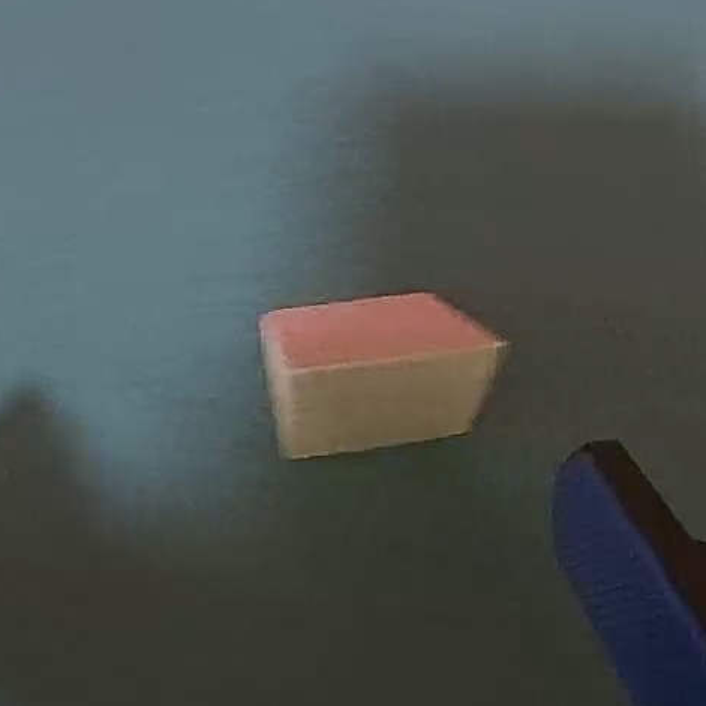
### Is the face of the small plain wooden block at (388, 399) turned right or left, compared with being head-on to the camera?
Right.

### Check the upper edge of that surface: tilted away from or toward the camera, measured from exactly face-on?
Toward the camera.

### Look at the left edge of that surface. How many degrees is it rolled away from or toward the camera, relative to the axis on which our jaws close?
Toward the camera by 5°.

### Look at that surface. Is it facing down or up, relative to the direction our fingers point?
Down.

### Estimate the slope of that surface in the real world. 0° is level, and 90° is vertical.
80°.

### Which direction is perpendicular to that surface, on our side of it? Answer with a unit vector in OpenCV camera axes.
(0.18, 0.74, -0.65)

